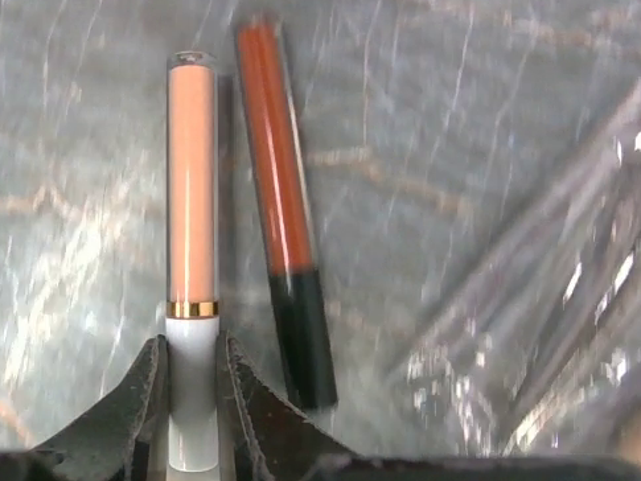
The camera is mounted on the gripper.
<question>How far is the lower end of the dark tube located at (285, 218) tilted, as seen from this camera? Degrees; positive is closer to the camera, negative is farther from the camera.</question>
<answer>5</answer>
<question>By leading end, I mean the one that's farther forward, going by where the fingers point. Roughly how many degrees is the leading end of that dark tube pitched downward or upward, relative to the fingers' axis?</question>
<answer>up by 40 deg</answer>
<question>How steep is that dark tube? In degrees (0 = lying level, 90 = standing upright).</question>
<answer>2 deg</answer>
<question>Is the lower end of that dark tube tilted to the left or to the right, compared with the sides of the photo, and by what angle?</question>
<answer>right by 8 deg</answer>
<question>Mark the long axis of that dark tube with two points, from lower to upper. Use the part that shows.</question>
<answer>(311, 409) and (256, 16)</answer>
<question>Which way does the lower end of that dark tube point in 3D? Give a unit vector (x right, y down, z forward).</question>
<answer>[0.14, 0.99, -0.03]</answer>
